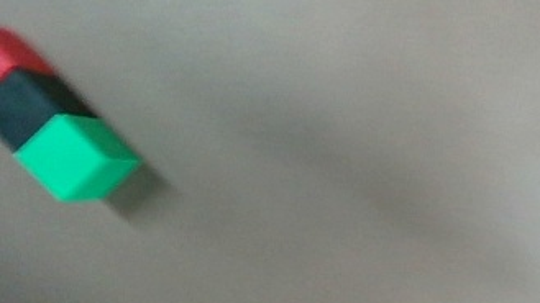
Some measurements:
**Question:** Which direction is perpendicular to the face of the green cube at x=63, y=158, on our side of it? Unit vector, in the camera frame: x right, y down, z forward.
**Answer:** (-0.31, -0.07, -0.95)

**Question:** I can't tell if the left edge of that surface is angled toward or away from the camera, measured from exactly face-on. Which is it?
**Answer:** away

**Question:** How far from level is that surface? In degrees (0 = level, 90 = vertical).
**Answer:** 2°

